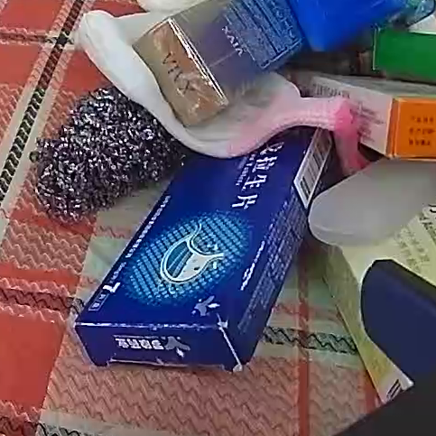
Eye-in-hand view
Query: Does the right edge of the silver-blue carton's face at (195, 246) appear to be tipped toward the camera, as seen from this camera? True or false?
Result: true
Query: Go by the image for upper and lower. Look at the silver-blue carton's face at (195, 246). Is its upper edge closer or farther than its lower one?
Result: farther
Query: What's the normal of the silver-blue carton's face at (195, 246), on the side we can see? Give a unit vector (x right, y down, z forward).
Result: [-0.35, -0.75, -0.56]
